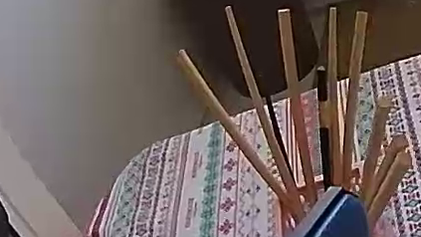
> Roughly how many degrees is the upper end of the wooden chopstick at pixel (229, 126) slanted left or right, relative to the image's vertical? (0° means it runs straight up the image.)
37 deg left
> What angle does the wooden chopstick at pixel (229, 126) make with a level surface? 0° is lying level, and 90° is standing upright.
60 deg
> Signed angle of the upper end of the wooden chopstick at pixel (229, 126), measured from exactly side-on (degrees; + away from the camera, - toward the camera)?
-2
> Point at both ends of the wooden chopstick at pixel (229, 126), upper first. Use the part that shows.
(177, 52) and (286, 198)
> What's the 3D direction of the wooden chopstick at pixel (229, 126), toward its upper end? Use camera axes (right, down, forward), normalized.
x=-0.62, y=-0.78, z=-0.01
